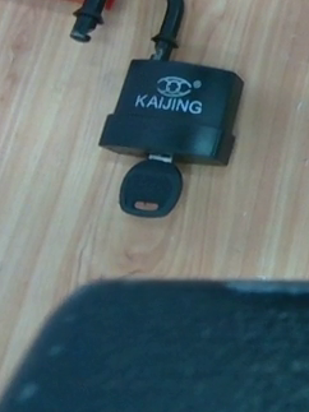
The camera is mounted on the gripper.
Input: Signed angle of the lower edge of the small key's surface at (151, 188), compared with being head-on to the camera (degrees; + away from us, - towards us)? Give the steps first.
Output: Normal (right, down, forward): [-0.36, -0.07, -0.93]
Result: -6
